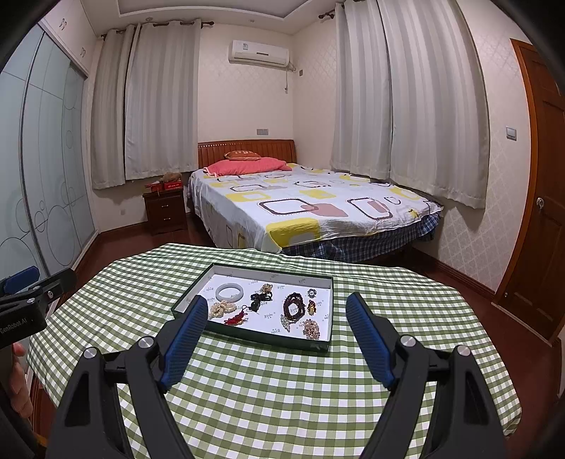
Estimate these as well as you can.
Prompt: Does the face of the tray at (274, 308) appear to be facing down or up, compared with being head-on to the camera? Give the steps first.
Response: Normal (right, down, forward): (0.00, -0.93, -0.38)
Result: Up.

